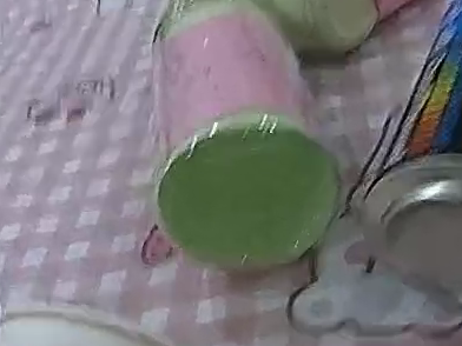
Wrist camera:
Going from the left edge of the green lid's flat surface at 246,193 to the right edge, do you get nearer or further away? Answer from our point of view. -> Further away
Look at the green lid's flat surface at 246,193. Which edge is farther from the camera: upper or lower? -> The lower edge
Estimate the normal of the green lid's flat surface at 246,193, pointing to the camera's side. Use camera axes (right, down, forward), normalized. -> (0.10, 0.51, -0.85)
